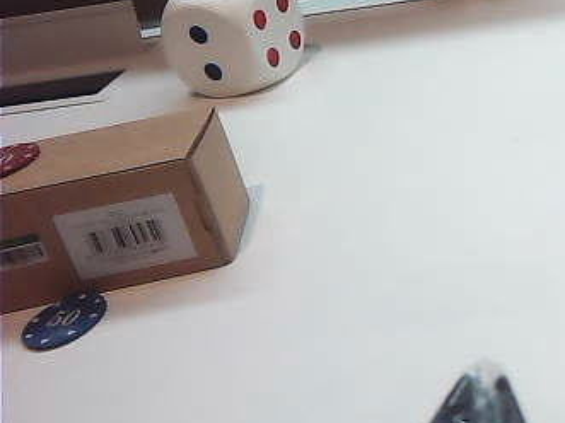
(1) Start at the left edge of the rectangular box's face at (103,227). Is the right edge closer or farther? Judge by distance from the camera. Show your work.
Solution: Normal (right, down, forward): x=-0.14, y=0.49, z=-0.86
Result: Closer.
